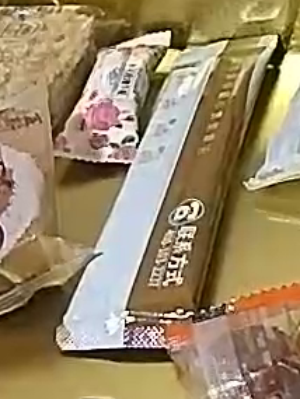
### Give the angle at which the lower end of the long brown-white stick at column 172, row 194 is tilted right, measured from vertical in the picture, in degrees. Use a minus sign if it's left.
-22

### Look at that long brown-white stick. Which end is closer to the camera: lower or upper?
the lower end

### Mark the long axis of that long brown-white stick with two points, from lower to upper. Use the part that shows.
column 104, row 369 and column 244, row 21

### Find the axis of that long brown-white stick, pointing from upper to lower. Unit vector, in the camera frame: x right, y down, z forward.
x=-0.27, y=0.63, z=-0.73

